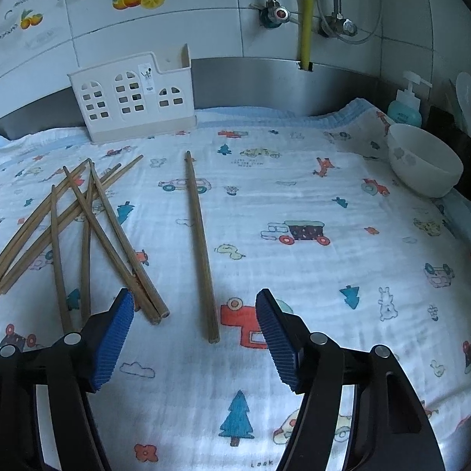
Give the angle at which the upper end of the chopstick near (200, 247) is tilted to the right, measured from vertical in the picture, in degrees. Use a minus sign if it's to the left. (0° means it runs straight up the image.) -8
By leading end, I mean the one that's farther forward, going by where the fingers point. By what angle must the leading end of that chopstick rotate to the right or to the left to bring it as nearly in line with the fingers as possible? turn it 5° right
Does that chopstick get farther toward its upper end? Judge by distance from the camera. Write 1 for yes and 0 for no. 1
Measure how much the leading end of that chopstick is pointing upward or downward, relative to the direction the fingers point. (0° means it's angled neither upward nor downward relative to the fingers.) 31° up
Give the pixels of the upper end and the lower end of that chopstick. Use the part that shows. (187, 151) and (213, 343)
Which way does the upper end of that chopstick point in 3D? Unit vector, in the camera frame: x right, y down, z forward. x=-0.20, y=-0.72, z=0.67
